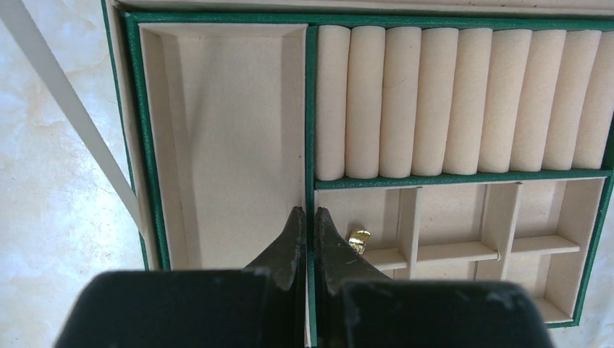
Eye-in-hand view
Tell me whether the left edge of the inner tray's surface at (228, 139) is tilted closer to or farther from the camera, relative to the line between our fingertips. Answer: Closer.
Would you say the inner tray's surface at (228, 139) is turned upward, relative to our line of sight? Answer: No.
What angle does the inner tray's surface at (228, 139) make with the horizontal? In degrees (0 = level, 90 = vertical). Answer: 1°.
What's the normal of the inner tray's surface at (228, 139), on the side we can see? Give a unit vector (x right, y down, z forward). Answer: x=0.14, y=0.25, z=-0.96
